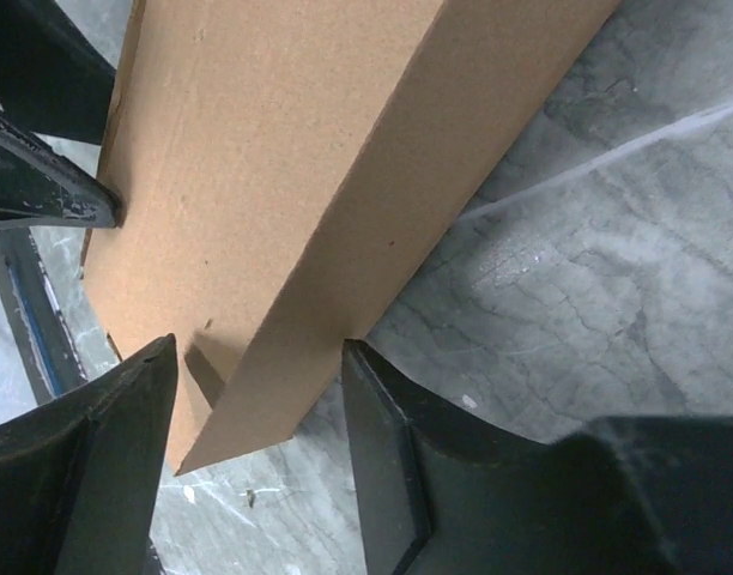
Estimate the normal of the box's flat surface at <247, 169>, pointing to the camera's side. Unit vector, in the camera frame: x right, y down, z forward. x=-0.63, y=0.12, z=-0.76
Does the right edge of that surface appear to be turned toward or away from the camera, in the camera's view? toward
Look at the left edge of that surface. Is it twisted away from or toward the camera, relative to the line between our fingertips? away
